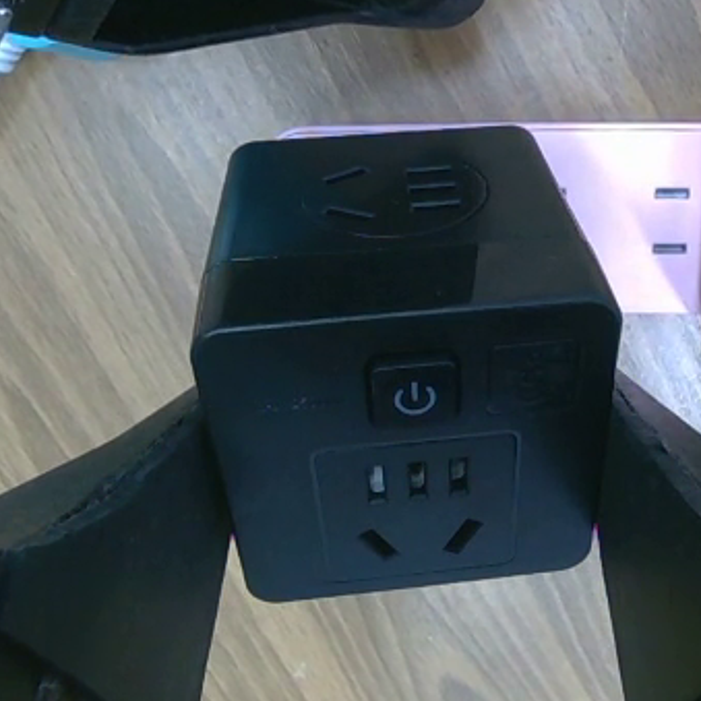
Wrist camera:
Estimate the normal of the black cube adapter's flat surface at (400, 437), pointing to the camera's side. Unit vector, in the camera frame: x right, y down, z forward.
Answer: (0.00, 0.60, -0.80)
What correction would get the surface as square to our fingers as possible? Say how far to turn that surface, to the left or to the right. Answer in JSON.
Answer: {"turn": "left", "degrees": 6}
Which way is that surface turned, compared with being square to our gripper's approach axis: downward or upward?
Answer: up
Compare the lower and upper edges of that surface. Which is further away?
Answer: lower
